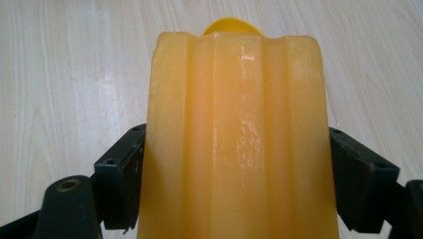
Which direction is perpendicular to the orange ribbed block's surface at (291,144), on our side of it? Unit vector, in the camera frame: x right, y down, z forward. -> x=-0.02, y=-0.17, z=-0.98
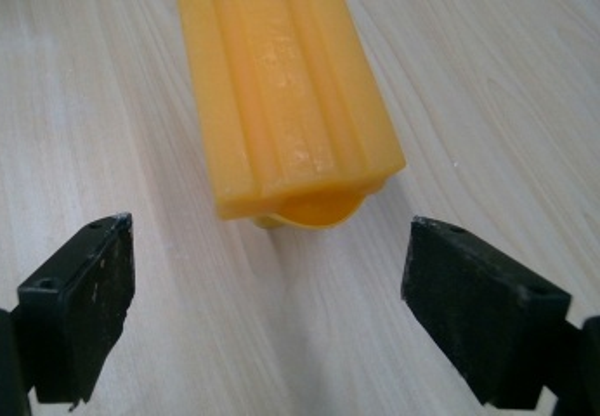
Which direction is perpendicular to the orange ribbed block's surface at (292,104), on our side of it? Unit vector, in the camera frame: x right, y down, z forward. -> x=0.14, y=-0.31, z=-0.94
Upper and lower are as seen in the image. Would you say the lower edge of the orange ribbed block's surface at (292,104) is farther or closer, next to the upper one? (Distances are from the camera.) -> Closer.
